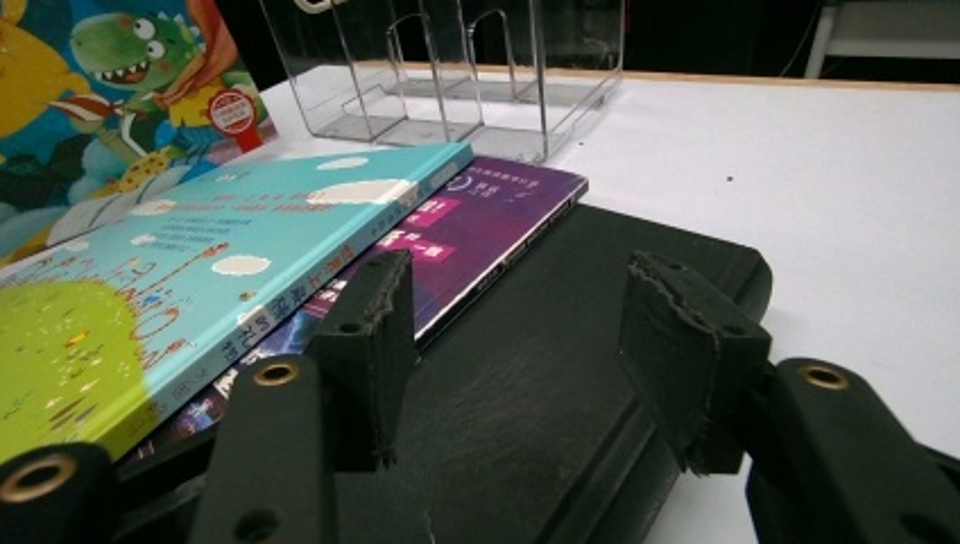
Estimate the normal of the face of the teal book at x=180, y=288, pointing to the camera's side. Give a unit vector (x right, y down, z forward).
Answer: (-0.27, -0.80, -0.54)
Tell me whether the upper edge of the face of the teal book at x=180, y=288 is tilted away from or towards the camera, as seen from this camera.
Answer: Away from the camera.
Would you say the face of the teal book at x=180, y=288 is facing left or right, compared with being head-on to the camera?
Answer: Left.
